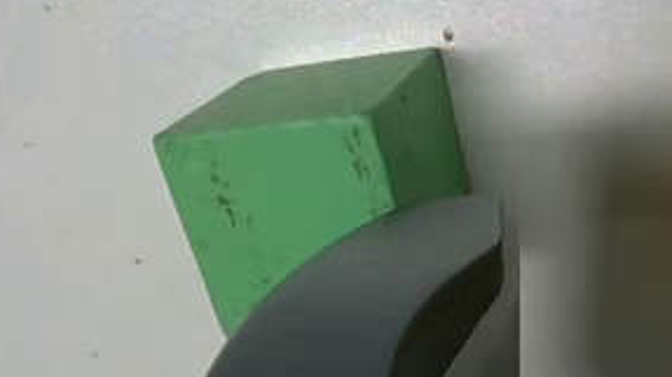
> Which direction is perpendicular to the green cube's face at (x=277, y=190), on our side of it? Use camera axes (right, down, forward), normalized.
[-0.38, 0.40, -0.83]
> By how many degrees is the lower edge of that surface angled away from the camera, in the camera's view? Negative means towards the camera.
27
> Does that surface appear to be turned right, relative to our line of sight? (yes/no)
no
